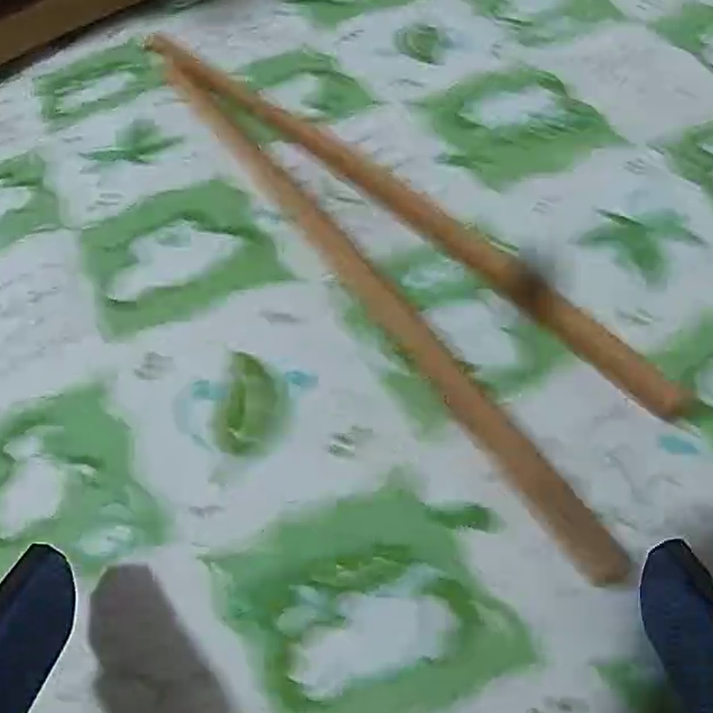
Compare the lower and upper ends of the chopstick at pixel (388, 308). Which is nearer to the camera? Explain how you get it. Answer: Ends: lower (622, 581); upper (147, 42)
Axis, upper to lower (right, down, forward): [0.54, 0.67, -0.51]
Result: Lower.
